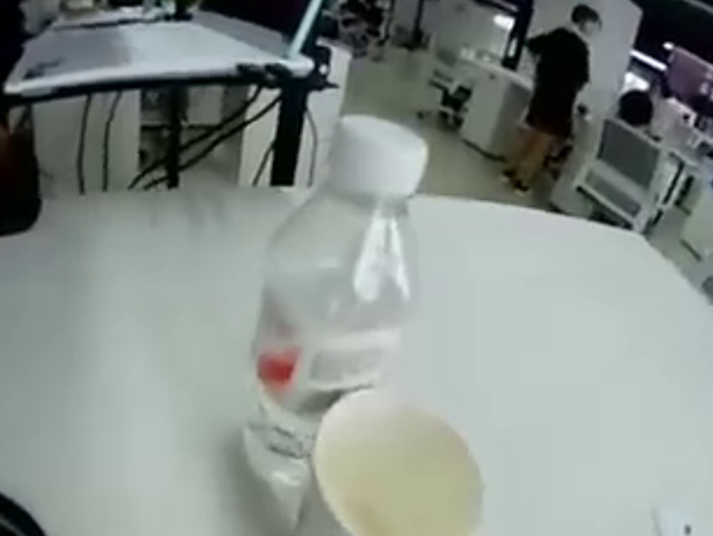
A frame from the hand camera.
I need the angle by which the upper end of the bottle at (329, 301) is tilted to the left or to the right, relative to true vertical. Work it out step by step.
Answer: Ends: upper (388, 123); lower (263, 478)
Axis, lower to upper (right, down, forward): (0.33, -0.87, -0.36)
Up: (0.26, -0.82, -0.51)
Result: to the right by 3 degrees
